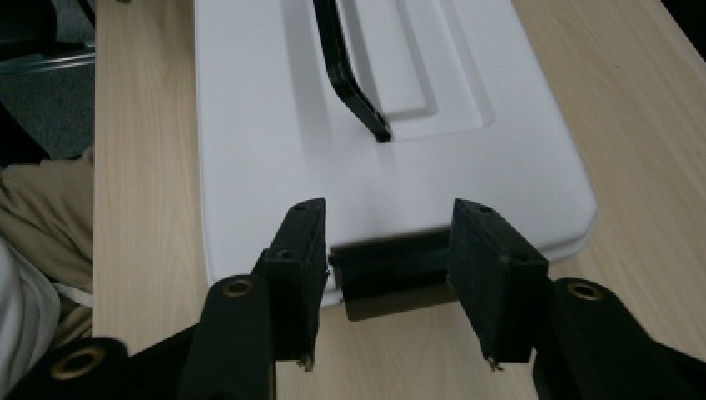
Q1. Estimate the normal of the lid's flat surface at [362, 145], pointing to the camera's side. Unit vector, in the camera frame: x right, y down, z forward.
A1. [-0.02, -0.41, -0.91]

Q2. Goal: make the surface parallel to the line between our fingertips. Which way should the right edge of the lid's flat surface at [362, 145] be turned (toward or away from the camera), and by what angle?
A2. Turn it away from the camera by 1 degree

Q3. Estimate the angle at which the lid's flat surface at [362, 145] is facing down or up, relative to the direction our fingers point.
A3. Up by 42 degrees

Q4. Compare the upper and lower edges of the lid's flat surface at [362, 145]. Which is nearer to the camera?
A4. Lower

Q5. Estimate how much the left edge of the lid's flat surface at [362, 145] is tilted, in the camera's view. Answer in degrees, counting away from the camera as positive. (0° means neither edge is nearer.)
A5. 0

